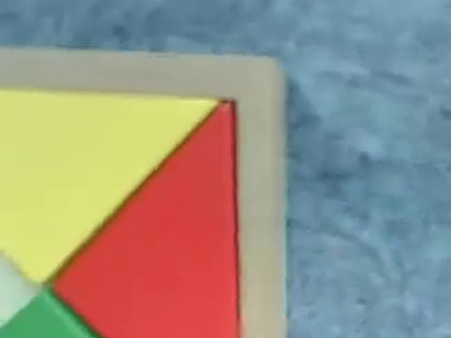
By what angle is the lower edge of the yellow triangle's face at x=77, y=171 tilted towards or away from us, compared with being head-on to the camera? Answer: 0 degrees
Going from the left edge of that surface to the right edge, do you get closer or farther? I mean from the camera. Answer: closer
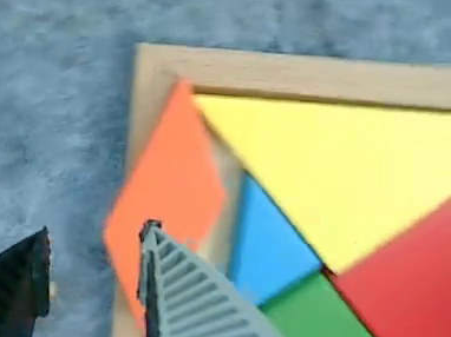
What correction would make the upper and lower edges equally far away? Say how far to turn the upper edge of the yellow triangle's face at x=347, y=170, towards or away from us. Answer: turn it away from us by 17 degrees
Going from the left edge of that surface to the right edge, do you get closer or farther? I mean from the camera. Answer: farther
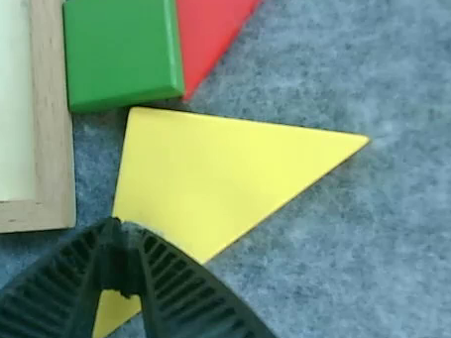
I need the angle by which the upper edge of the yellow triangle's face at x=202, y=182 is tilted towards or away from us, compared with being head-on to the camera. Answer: away from us by 2 degrees
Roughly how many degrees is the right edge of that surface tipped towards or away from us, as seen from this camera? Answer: towards us by 6 degrees
